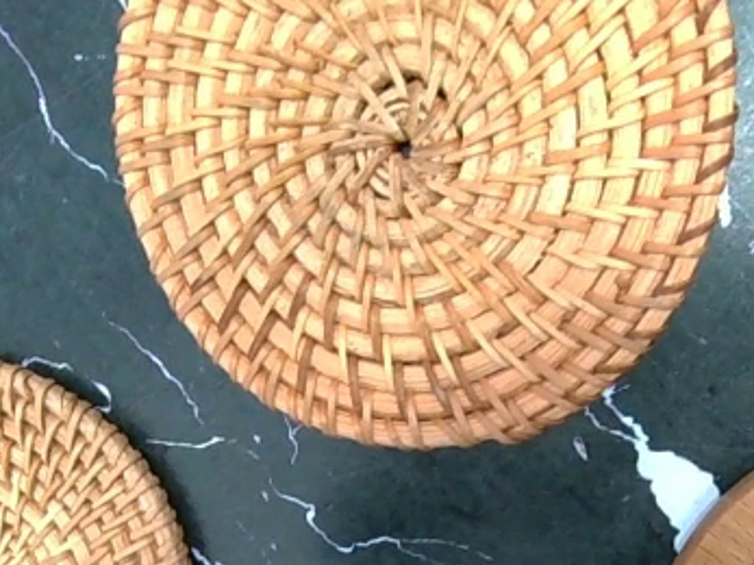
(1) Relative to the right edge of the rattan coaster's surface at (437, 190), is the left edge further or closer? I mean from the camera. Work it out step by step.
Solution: Normal (right, down, forward): [-0.32, 0.02, -0.95]
Result: Further.
